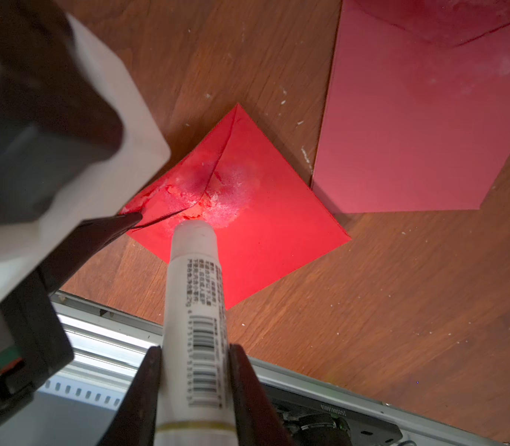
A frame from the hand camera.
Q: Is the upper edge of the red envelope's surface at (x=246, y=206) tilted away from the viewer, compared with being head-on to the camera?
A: No.
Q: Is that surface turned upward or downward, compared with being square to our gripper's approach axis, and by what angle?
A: Down by 6°.
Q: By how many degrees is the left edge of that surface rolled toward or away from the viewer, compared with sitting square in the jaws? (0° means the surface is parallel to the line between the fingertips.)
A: Away by 2°.
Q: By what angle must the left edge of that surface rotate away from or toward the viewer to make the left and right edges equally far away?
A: Turn it away from the viewer by 8°.
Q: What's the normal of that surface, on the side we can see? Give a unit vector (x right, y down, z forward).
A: (0.14, 0.55, -0.83)
